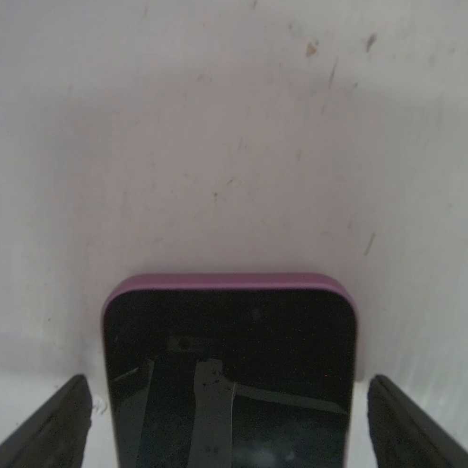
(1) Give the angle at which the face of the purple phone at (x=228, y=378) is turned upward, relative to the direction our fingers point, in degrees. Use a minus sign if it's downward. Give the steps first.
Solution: Normal (right, down, forward): x=0.02, y=0.30, z=-0.95
Fingers: x=-0.04, y=-0.51, z=0.86
Result: 13
